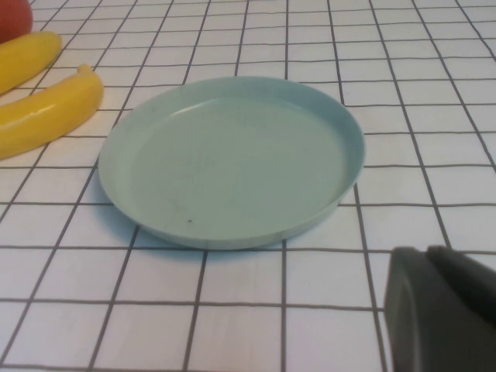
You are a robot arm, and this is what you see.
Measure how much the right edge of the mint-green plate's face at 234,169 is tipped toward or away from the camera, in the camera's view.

7 degrees toward the camera

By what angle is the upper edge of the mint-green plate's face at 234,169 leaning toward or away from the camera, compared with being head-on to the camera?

49 degrees away from the camera

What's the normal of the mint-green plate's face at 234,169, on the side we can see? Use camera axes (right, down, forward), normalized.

(-0.07, -0.73, -0.68)

